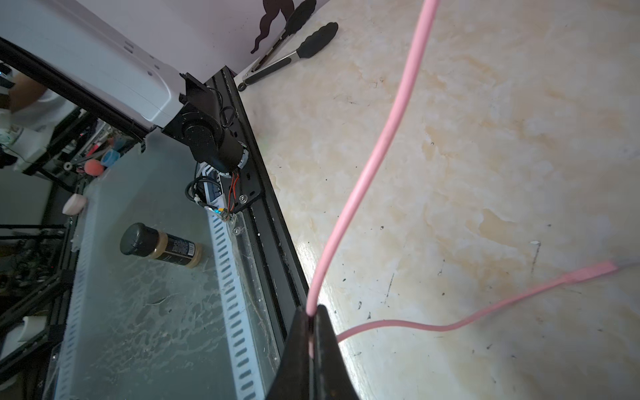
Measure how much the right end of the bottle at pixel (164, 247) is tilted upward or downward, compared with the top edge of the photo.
down by 16 degrees
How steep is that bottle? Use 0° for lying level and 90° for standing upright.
87 degrees
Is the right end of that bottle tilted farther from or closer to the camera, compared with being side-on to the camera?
farther
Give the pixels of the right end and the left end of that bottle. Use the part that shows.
(200, 258) and (122, 235)
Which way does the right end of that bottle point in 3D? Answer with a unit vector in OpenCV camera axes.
x=0.37, y=0.41, z=0.84
